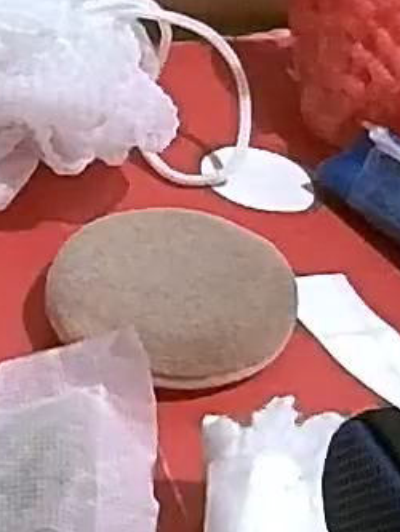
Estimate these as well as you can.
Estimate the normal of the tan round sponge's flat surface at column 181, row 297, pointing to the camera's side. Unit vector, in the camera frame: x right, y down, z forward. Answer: (0.20, -0.73, -0.65)
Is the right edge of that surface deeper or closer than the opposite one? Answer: deeper
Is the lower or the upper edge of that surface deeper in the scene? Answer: upper
